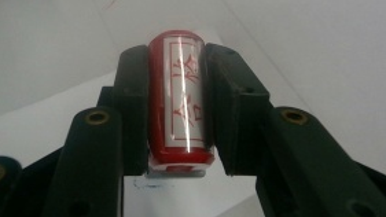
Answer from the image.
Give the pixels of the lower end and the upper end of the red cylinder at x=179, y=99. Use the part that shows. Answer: x=183, y=173 and x=174, y=30
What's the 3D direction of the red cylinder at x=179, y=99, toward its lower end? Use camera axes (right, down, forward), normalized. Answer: (0.07, 0.96, -0.28)
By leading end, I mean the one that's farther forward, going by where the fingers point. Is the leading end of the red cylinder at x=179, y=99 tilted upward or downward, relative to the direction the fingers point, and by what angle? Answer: Upward by 45 degrees.
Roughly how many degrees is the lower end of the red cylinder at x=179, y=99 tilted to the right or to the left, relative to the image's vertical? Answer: To the right by 4 degrees.
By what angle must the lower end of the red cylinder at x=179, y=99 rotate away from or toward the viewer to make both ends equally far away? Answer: Turn it away from the viewer by 19 degrees.
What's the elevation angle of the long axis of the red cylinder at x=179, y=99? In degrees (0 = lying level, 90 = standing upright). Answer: 6 degrees.
